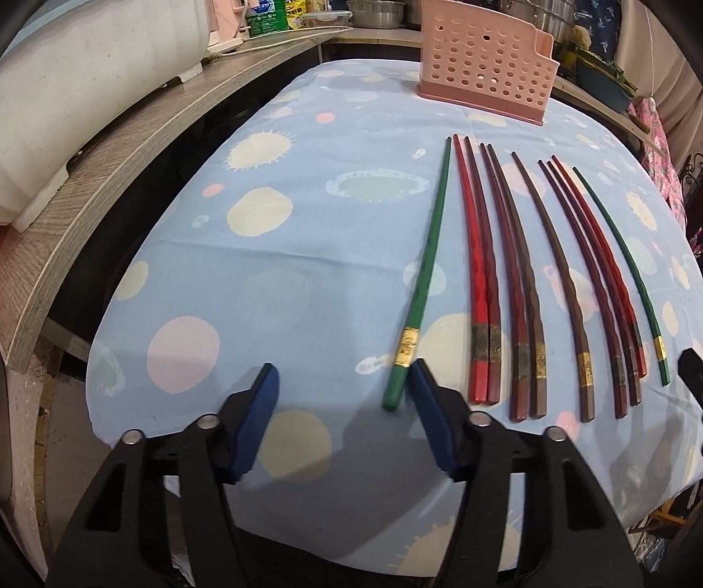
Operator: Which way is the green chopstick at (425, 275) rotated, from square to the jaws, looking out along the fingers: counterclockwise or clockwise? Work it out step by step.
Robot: Ends: upper (448, 137); lower (387, 410)
Axis, lower to upper (right, down, forward): x=0.32, y=-0.82, z=0.47
Fingers: x=-0.04, y=-0.27, z=0.96
Result: clockwise
